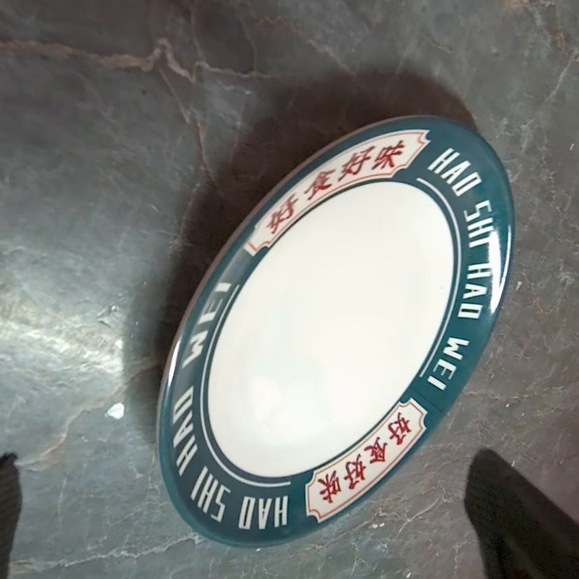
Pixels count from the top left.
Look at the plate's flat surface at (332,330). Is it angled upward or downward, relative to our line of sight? Down
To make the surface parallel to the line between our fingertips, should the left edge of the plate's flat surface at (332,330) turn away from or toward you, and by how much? Turn it 30° away from me
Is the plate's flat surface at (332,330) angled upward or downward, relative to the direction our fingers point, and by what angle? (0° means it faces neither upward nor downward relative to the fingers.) 2° up
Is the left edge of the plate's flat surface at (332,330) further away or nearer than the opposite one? Nearer
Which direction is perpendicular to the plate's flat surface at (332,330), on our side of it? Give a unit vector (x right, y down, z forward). (0.57, 0.47, -0.68)
